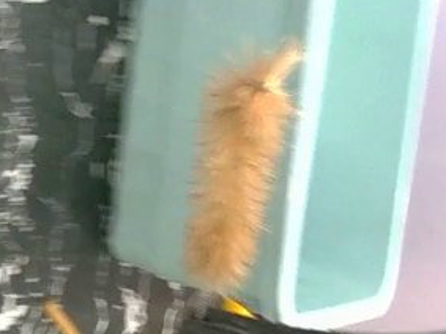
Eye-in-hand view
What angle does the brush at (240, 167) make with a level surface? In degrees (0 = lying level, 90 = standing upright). 21 degrees
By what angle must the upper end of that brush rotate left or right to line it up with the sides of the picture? Turn it left by 13 degrees
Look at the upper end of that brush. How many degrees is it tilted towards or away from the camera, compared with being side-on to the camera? Towards the camera by 34 degrees
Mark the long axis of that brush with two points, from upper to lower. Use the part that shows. (270, 37) and (211, 291)
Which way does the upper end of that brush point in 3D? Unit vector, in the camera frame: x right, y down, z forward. (0.17, -0.82, -0.55)
